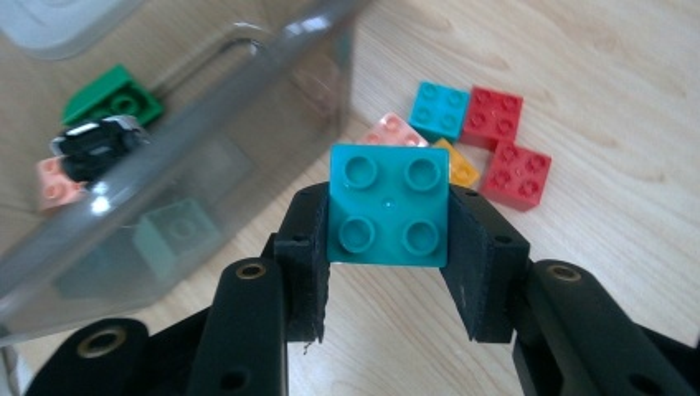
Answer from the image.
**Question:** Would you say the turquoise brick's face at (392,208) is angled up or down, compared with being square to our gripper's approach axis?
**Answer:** up

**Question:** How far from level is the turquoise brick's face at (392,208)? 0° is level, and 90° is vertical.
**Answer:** 13°

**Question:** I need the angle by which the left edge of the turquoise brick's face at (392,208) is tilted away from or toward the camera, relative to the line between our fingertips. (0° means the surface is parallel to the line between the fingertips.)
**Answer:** away by 2°

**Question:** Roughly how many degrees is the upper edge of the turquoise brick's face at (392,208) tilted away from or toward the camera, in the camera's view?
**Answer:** 0°

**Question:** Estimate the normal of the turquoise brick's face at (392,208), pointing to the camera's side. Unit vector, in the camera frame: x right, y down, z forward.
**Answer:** [-0.04, -0.03, -1.00]

